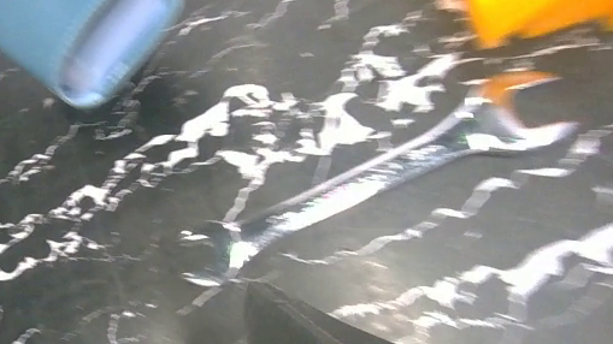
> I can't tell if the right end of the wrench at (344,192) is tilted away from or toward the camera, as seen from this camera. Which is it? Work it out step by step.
Ends: right (562,87); left (179,270)
Axis, left to right (right, down, forward): [0.88, -0.45, 0.13]
Result: Away from the camera.
